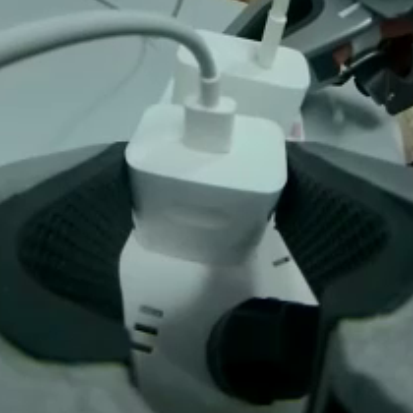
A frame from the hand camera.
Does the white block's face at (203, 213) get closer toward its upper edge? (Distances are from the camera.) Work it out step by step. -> Normal (right, down, forward): [-0.14, 0.86, -0.48]
Result: yes
